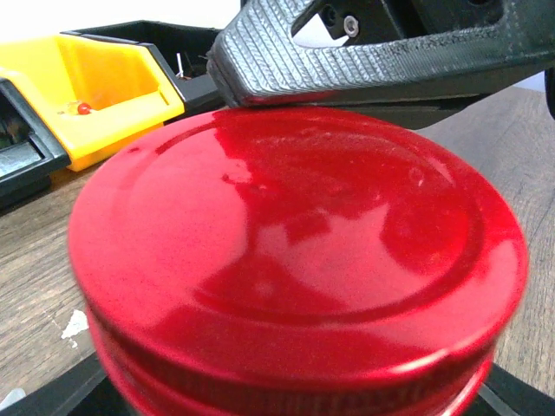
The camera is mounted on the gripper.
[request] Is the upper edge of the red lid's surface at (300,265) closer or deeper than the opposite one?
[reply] deeper
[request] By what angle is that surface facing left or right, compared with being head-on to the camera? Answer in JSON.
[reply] {"direction": "right", "degrees": 5}
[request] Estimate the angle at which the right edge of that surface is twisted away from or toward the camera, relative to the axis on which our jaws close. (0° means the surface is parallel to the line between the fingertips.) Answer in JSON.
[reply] {"direction": "away", "degrees": 2}
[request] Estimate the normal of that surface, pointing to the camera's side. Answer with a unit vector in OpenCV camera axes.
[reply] x=0.02, y=-0.71, z=-0.71
